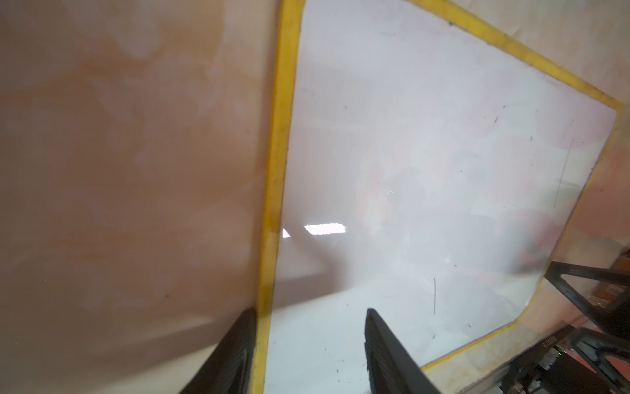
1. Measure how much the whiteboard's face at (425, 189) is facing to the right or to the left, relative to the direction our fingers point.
Right by 23 deg
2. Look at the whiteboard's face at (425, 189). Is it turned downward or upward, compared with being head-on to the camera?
Down
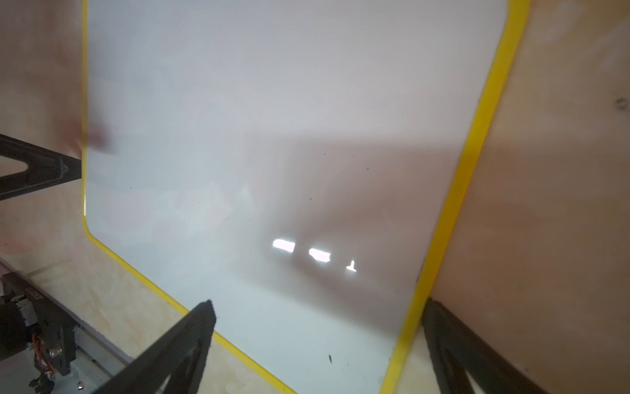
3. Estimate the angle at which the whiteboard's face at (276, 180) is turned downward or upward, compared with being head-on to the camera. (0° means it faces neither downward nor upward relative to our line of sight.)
Down by 5 deg
